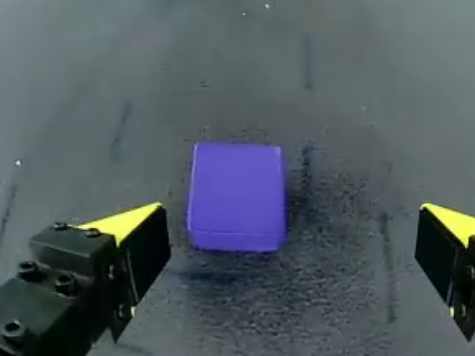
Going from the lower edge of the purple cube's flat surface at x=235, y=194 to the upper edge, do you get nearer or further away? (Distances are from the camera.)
Further away.
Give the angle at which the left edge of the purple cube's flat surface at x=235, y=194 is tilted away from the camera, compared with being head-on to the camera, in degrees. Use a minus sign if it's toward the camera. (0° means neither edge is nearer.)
1
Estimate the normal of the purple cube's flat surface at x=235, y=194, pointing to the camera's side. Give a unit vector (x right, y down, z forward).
[-0.01, -0.28, -0.96]
